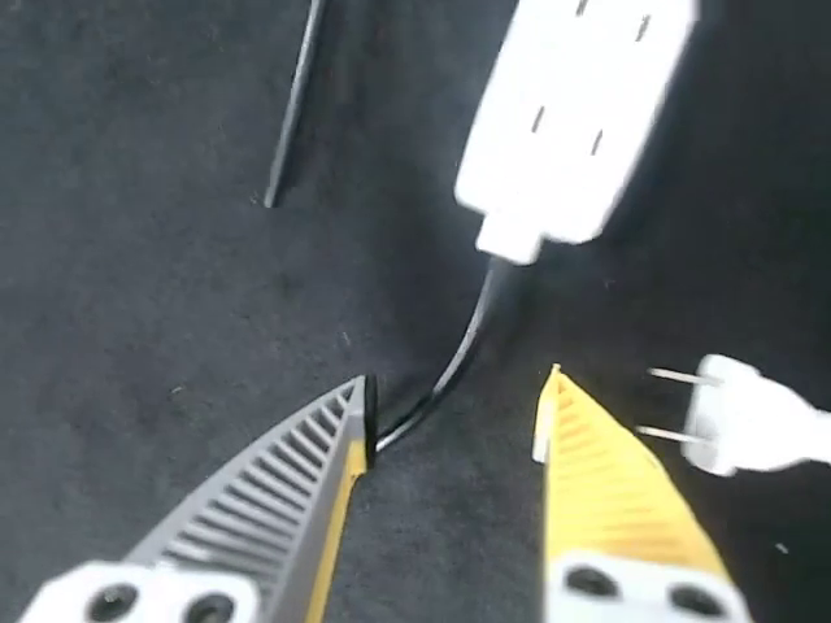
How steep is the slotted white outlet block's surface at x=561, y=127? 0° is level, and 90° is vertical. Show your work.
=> Normal (right, down, forward): (-0.13, 0.15, -0.98)
Up: (-0.07, 0.17, -0.98)
Result: 3°
